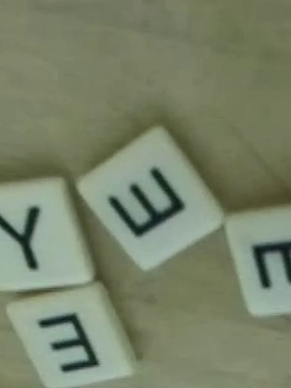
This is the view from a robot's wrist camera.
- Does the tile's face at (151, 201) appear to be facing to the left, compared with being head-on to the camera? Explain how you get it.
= Normal (right, down, forward): [-0.33, 0.30, -0.90]
Result: yes
